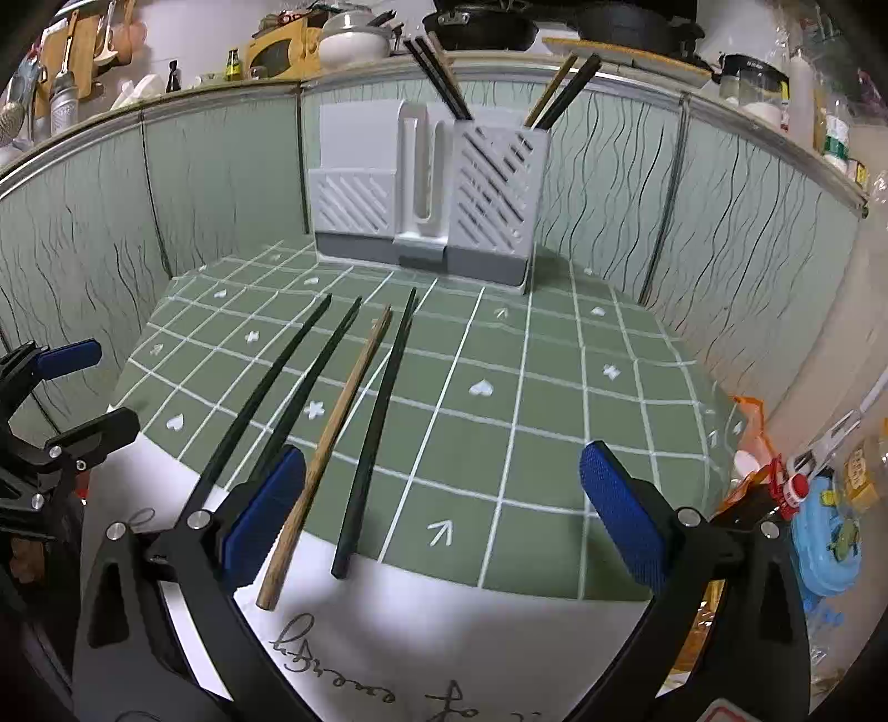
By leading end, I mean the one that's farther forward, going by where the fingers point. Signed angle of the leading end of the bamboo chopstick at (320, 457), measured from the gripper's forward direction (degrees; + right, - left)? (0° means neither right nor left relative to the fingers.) 9
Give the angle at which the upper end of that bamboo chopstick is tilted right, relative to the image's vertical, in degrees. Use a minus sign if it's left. 22
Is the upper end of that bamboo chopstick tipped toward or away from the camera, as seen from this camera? Away from the camera
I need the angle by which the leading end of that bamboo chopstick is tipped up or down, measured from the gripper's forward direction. Up by 26 degrees
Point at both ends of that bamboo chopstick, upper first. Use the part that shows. (389, 306) and (264, 609)
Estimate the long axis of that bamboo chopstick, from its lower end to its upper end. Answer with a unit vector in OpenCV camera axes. x=0.14, y=-0.65, z=0.74
